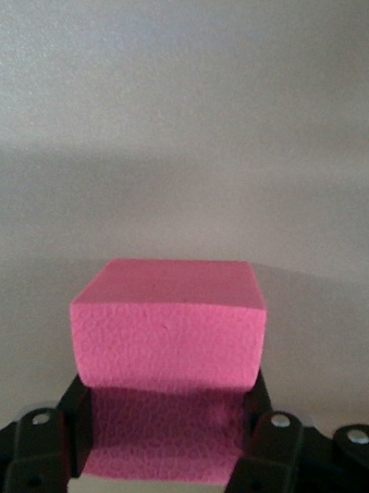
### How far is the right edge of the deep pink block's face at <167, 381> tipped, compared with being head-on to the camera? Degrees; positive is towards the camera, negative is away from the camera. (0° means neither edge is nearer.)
7

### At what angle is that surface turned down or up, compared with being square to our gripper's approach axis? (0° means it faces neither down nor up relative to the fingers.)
7° down

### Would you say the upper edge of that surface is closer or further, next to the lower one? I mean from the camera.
closer

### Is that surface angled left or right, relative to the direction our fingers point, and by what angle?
2° left

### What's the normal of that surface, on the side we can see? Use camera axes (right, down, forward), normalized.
x=-0.06, y=0.22, z=-0.97

